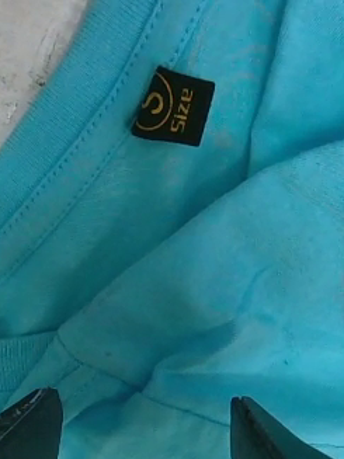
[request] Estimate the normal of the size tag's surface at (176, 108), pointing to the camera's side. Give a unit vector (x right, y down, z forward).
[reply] x=0.18, y=0.30, z=-0.94
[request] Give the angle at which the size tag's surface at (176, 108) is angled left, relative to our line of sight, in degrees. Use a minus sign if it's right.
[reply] -11
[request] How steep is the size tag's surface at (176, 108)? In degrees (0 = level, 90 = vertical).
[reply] 4°.
